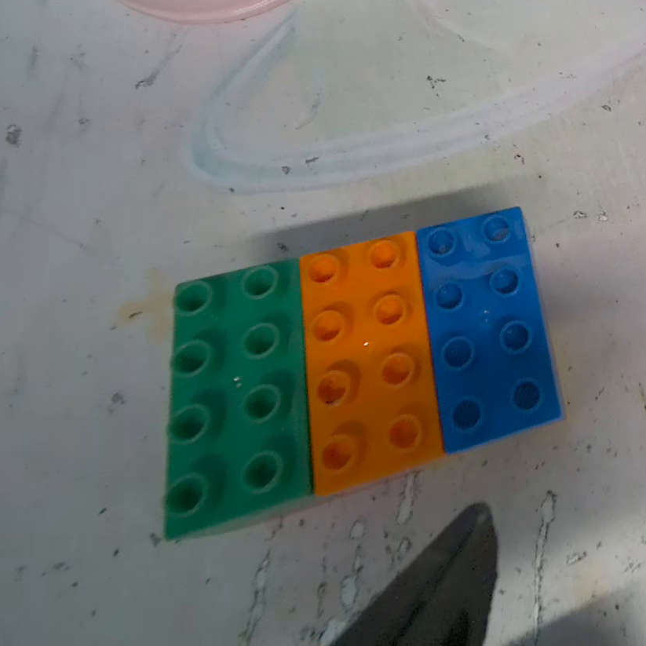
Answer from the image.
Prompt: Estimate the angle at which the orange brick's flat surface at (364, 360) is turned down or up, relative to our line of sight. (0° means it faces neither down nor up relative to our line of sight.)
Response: 10° up

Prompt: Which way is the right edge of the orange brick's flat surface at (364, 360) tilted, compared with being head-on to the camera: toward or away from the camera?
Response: Toward

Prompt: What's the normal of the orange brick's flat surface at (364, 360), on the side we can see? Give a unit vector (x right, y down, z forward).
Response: x=-0.43, y=-0.22, z=-0.88

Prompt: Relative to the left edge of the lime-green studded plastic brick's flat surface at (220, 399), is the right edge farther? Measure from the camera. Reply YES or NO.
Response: NO

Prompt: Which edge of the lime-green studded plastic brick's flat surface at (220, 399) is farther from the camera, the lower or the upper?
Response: Upper

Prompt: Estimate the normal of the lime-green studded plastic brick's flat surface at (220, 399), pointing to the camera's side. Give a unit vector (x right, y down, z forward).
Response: x=-0.41, y=-0.27, z=-0.87

